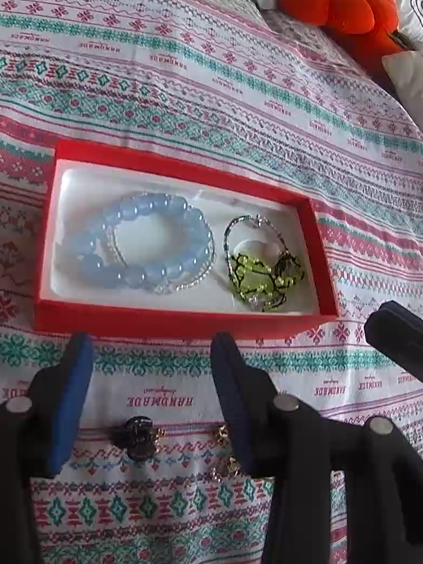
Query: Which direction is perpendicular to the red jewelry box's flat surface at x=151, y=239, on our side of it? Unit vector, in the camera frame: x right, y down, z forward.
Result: x=0.52, y=-0.27, z=-0.81
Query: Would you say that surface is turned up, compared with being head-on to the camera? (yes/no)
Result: Yes
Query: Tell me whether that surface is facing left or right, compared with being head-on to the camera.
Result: Right
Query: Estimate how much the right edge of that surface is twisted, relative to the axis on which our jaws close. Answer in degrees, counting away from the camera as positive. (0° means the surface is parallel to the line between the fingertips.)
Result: 20
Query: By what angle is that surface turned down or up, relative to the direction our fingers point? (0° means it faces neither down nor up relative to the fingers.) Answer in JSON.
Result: {"direction": "up", "degrees": 36}
